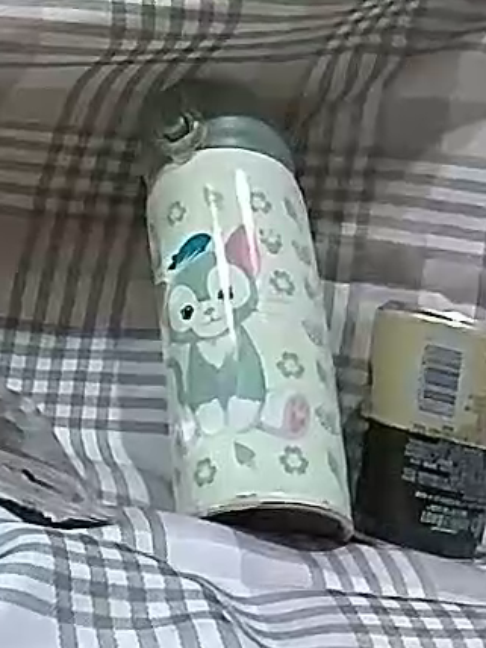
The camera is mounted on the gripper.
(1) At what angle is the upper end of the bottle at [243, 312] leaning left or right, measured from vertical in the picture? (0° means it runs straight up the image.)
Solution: left by 8 degrees
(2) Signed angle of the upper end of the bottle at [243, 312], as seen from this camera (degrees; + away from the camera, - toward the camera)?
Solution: 31
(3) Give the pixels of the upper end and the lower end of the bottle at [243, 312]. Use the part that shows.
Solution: [201, 83] and [270, 546]
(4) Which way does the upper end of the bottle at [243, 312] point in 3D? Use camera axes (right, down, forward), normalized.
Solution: x=-0.09, y=-0.87, z=0.49
